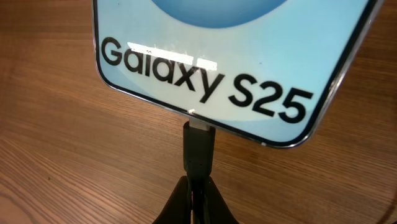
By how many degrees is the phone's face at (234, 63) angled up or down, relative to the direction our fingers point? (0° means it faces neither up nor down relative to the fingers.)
6 degrees up.
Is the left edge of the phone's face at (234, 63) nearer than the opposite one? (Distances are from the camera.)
No.
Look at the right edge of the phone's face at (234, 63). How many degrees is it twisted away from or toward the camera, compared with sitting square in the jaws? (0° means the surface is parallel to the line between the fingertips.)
22 degrees toward the camera.
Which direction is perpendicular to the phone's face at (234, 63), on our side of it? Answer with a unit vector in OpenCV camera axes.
(-0.37, 0.29, -0.88)
